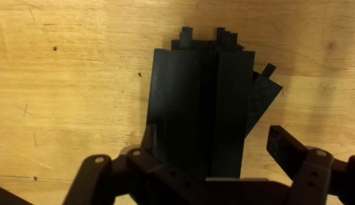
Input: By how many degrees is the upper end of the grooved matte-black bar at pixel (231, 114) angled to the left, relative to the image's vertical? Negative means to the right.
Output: -5
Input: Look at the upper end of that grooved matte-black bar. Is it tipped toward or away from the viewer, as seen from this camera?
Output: toward the viewer
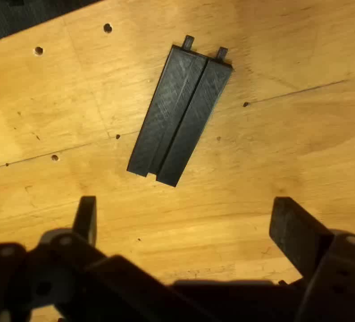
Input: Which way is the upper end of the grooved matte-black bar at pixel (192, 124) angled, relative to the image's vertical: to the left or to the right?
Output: to the right
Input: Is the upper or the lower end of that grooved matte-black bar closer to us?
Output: the upper end
